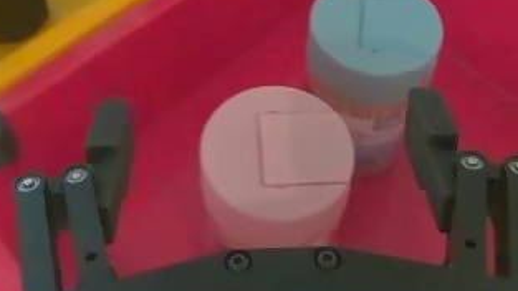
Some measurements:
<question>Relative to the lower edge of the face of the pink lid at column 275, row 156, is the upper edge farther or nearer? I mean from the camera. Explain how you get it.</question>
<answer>Normal (right, down, forward): (0.08, -0.50, -0.86)
Result: farther</answer>
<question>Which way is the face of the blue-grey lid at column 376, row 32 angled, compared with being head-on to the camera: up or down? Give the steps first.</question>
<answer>Normal (right, down, forward): (-0.02, -0.46, -0.89)
Result: up</answer>
